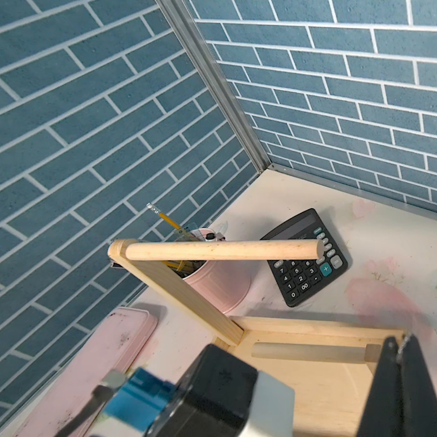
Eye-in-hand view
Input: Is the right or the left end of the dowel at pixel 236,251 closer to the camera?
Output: The right end
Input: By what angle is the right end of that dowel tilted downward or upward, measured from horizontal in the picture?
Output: Upward by 1 deg
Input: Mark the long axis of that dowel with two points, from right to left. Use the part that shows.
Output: 323,250 and 124,252
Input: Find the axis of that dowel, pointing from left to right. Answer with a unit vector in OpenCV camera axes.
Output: (0.77, 0.00, -0.64)
